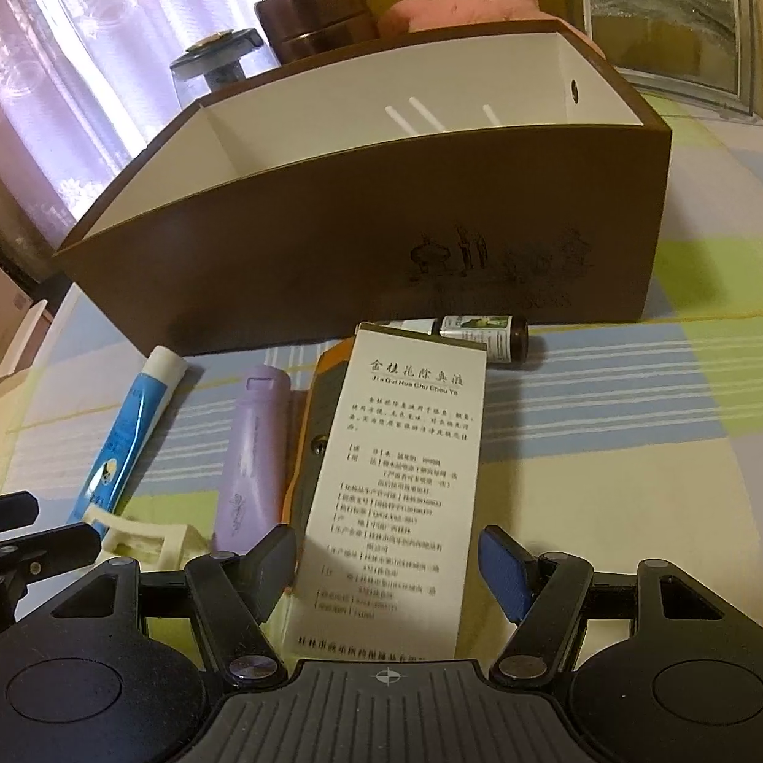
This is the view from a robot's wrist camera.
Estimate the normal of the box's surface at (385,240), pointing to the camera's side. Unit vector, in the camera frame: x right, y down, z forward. [-0.12, 0.83, -0.55]
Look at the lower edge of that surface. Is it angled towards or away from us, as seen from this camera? away from us
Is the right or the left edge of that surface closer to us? the right edge
